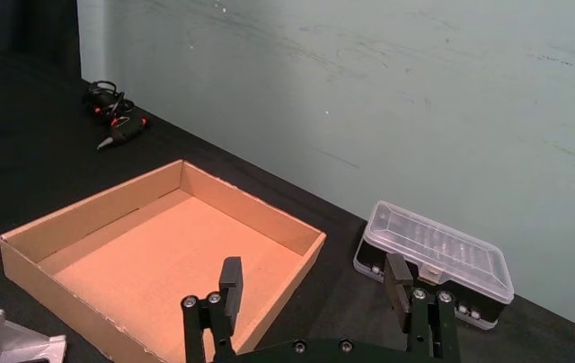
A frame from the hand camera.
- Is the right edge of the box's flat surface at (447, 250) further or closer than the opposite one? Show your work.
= Normal (right, down, forward): [0.25, -0.82, -0.52]
Result: further
